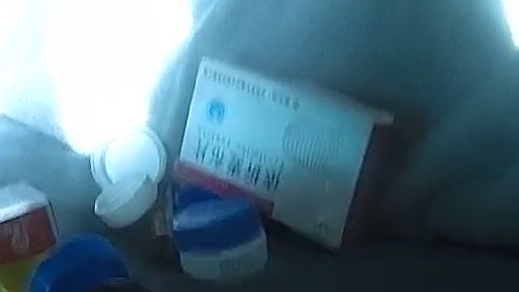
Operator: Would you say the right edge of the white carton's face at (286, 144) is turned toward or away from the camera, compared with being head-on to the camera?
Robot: Toward
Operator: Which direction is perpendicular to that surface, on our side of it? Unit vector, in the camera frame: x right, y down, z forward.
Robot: (-0.58, -0.02, -0.82)
